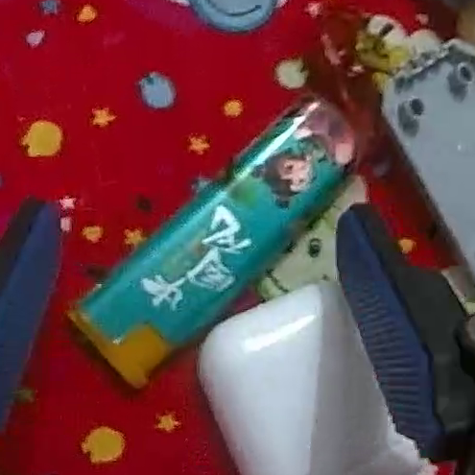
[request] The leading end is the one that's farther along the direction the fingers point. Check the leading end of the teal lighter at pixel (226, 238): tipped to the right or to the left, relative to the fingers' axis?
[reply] Right
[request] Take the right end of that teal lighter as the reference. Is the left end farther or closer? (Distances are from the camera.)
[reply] Closer
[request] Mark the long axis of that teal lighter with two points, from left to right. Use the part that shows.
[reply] (100, 354) and (347, 116)
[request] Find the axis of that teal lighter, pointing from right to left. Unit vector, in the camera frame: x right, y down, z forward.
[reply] [-0.69, 0.68, -0.25]
